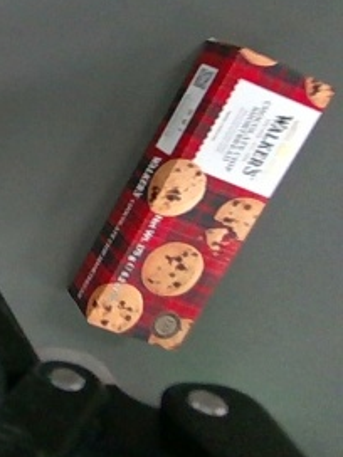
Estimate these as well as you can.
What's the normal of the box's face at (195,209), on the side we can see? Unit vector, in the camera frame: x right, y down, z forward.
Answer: [0.35, 0.36, -0.86]
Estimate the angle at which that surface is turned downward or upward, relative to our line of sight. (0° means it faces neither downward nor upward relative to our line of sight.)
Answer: Downward by 21 degrees
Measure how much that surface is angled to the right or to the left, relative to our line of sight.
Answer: To the right by 24 degrees
